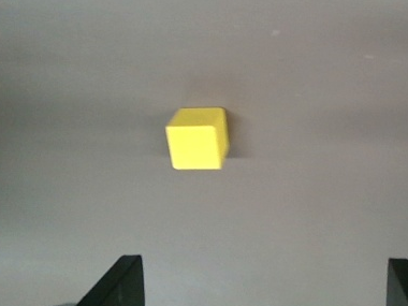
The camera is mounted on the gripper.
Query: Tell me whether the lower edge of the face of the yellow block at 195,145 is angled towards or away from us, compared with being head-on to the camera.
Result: away from us
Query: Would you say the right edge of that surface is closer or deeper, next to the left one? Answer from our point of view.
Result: closer
